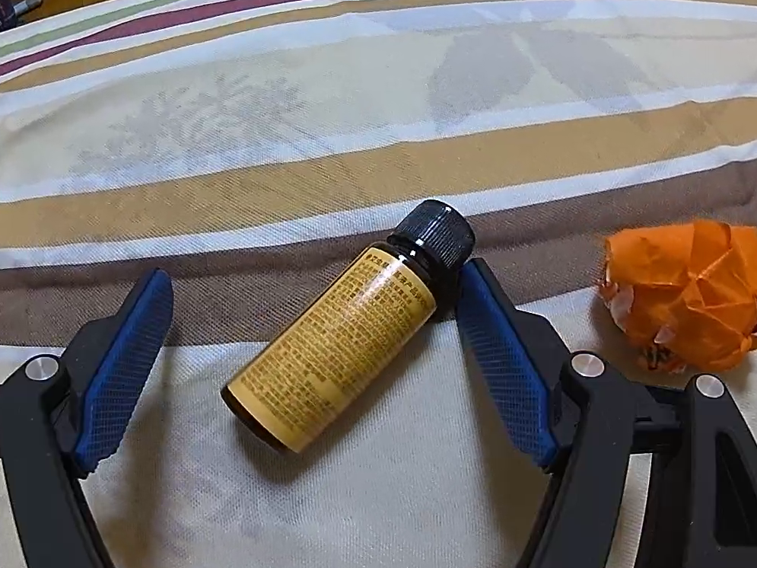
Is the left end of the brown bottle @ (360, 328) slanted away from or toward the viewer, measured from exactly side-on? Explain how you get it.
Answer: Ends: left (249, 429); right (464, 218)
Axis, right to left (right, down, forward): (-0.66, 0.66, -0.37)
Result: toward the viewer
